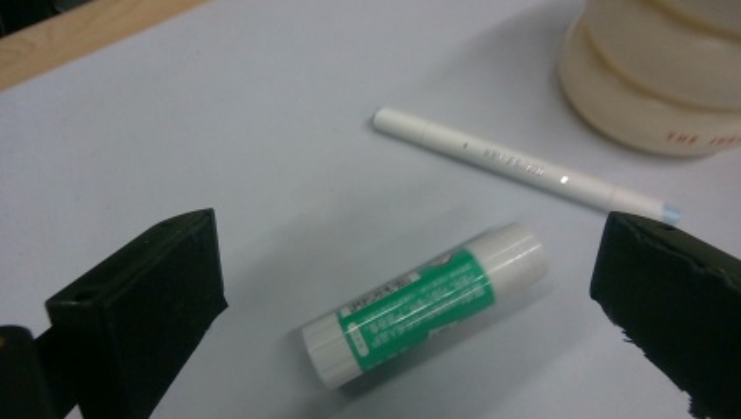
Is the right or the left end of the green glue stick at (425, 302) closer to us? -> left
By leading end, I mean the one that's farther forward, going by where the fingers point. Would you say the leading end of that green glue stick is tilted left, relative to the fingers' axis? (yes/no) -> no
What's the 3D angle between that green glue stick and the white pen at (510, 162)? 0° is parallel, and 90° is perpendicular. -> 54 deg
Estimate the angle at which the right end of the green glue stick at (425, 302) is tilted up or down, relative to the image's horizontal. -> 29 deg up
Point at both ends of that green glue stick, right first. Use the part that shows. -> (538, 239) and (313, 363)
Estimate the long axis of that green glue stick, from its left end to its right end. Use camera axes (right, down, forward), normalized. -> (0.89, -0.44, 0.14)
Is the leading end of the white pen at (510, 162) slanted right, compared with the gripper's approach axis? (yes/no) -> no
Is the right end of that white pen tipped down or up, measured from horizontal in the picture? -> down
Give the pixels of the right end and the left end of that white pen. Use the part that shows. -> (678, 219) and (373, 116)
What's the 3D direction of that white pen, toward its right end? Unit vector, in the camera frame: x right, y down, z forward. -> (0.89, 0.36, -0.27)
